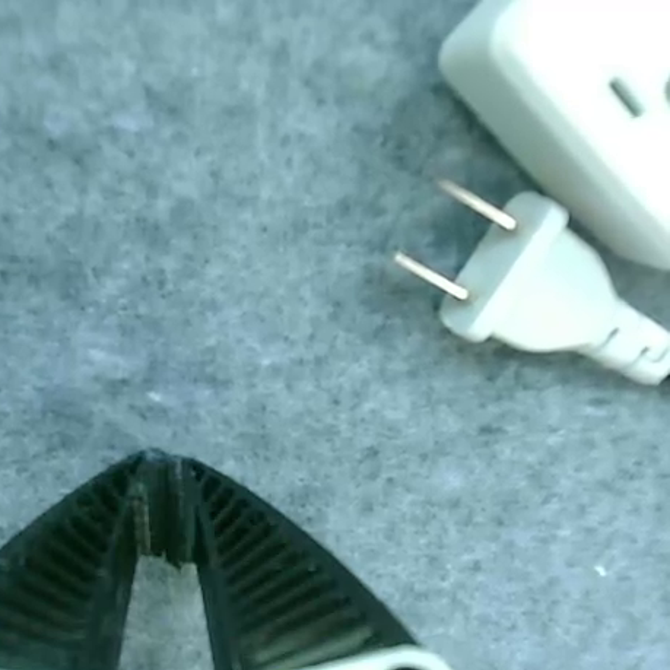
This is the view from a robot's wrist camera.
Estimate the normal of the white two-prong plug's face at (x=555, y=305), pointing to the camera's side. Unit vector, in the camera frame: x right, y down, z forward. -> x=0.34, y=0.36, z=-0.87
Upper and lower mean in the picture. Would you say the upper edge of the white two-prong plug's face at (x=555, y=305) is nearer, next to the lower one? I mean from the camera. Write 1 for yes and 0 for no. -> 1
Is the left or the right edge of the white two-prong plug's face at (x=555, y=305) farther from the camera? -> The right edge.
